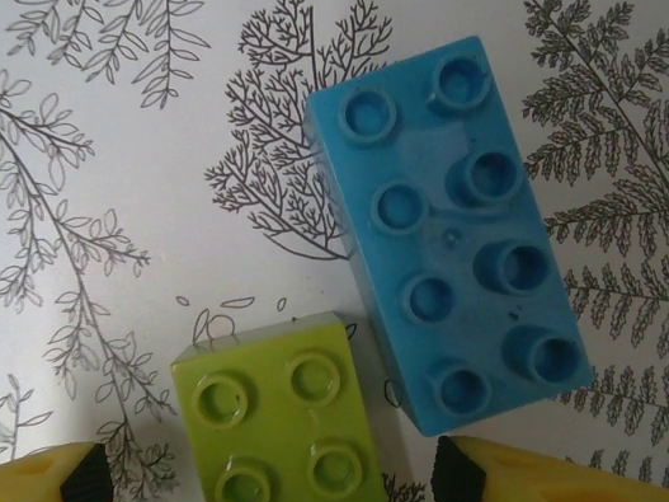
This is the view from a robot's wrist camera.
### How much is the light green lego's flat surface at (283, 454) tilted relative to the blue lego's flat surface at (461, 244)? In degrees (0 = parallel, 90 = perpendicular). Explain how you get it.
Normal (right, down, forward): [0.11, -0.03, -0.99]
Other normal: [0.06, -0.01, -1.00]
Result: 3°.

